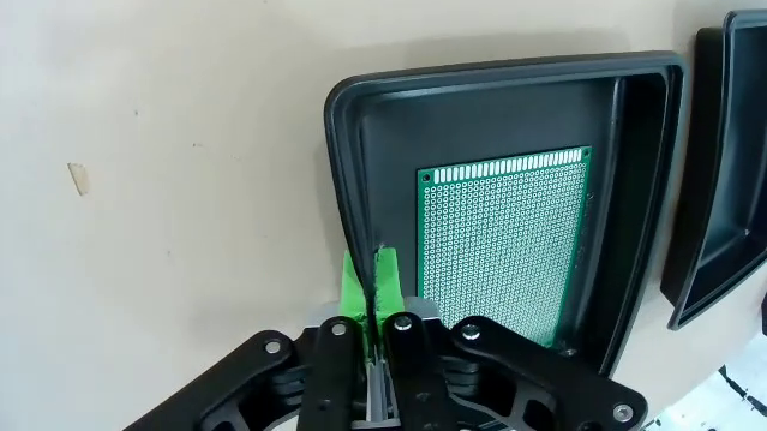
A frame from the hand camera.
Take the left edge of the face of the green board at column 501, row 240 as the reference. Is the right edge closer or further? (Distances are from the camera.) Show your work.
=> Normal (right, down, forward): x=0.23, y=0.48, z=-0.84
Result: further
